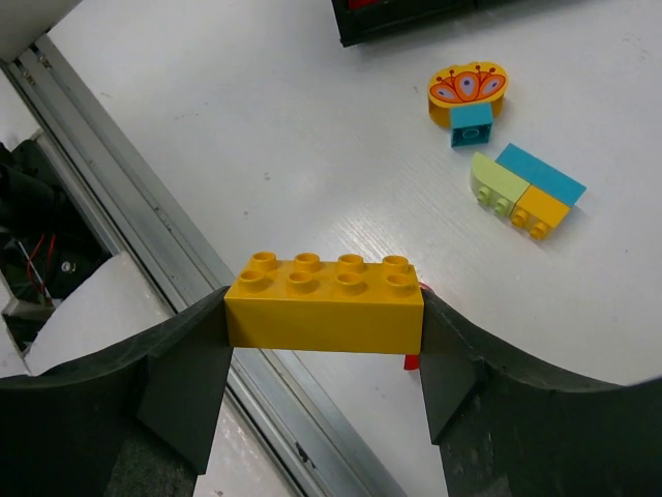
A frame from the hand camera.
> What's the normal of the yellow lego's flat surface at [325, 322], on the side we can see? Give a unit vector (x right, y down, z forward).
x=-0.08, y=0.34, z=-0.94
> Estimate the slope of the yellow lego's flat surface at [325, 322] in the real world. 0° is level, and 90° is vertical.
36°
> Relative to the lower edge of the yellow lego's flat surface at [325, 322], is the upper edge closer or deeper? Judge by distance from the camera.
Closer
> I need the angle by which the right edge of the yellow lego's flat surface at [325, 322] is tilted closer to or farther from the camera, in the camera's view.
Closer by 6°
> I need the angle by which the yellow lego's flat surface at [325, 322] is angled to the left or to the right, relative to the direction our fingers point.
Left by 3°
